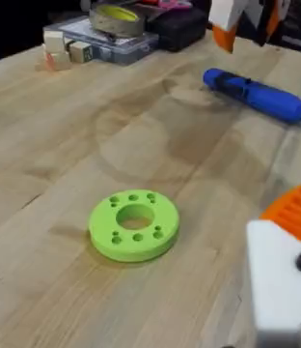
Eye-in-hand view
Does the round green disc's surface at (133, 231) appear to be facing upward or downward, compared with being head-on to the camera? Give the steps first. Normal (right, down, forward): x=-0.01, y=-0.78, z=-0.63
Result: up
